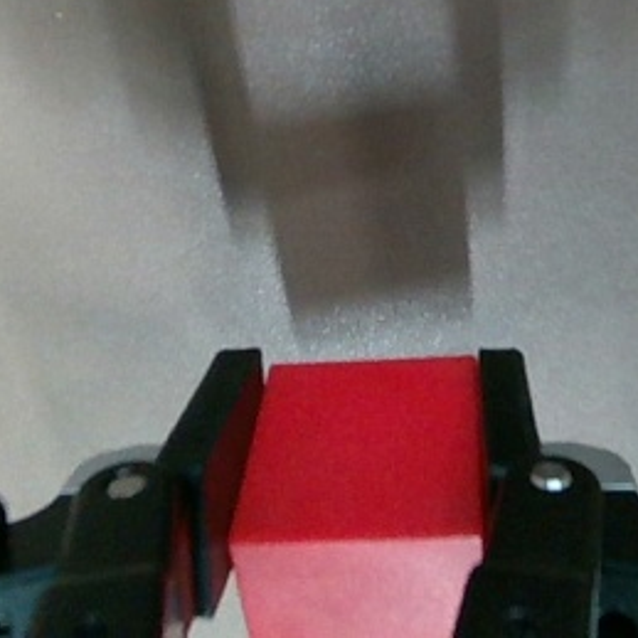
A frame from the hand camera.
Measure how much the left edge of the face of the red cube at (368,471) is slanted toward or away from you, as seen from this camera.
6 degrees away from me

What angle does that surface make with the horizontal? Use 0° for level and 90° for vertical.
86 degrees

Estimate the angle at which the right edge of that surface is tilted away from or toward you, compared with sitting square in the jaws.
2 degrees toward me

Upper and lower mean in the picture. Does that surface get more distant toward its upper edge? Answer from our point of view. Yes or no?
Yes

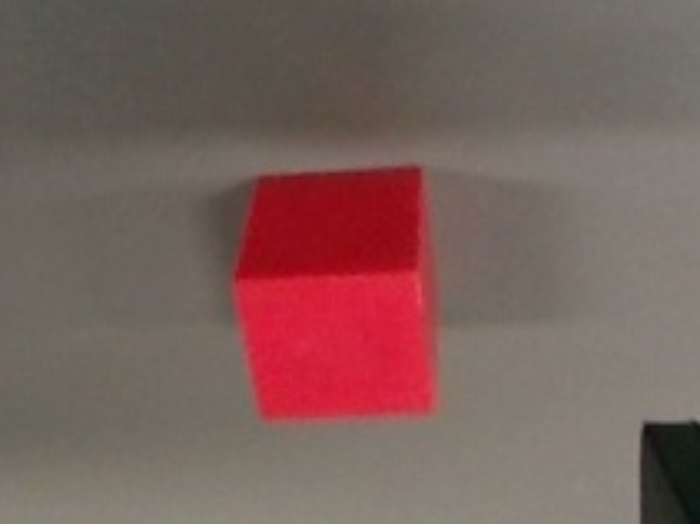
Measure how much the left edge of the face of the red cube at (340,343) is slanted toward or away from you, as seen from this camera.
5 degrees away from me

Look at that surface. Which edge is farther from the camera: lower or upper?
The lower edge

